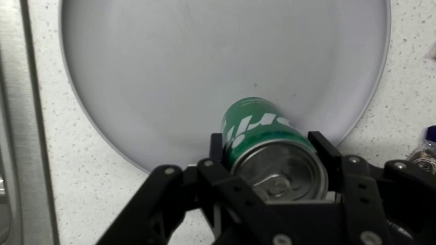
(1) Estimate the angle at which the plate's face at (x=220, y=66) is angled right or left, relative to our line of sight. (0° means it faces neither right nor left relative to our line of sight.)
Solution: right by 1°
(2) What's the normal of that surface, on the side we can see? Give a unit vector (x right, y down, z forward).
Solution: (0.01, 0.20, -0.98)
